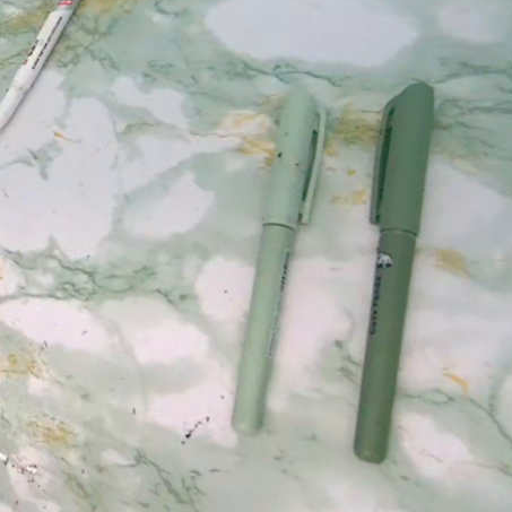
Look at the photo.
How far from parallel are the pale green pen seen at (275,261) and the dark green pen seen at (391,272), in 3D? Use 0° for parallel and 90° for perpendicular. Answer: 4 degrees
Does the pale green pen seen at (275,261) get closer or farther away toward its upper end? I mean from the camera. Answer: Farther away
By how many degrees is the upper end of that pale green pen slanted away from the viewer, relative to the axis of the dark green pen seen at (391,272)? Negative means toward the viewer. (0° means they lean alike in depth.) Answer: -2
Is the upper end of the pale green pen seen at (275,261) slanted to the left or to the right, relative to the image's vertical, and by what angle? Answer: Right by 12 degrees
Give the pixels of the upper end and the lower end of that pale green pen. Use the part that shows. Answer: (310,88) and (240,430)
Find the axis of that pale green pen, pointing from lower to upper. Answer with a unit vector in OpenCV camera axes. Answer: x=0.20, y=-0.95, z=0.24
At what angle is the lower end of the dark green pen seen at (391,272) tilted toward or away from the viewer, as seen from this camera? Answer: Toward by 16 degrees
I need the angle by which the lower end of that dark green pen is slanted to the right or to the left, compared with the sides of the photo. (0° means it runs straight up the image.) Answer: Left by 5 degrees
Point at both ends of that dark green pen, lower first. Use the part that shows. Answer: (373,462) and (409,82)
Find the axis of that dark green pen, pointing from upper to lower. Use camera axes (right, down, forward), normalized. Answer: x=-0.14, y=0.95, z=-0.27
